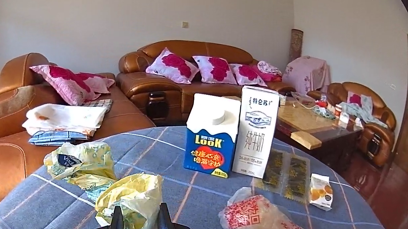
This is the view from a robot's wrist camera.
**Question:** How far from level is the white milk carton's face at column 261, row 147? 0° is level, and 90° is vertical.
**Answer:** 86°

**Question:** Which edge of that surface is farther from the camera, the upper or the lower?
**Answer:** Lower

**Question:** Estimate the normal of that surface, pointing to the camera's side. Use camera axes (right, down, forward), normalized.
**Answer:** x=-0.24, y=0.24, z=-0.94

